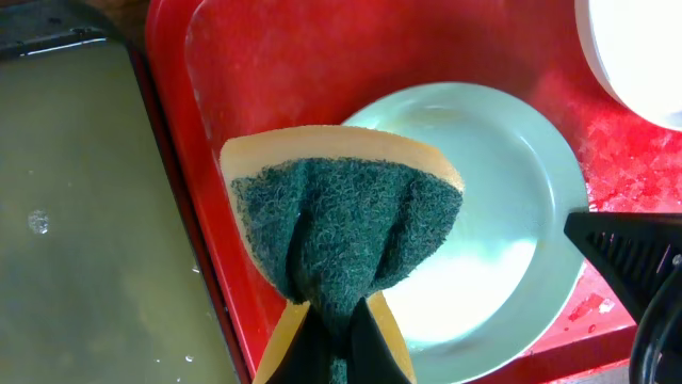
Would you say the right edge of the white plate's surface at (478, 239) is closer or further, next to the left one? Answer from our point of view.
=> Further
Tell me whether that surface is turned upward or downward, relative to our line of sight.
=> Downward
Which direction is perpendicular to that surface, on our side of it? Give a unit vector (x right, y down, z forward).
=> [0.12, 0.19, -0.98]
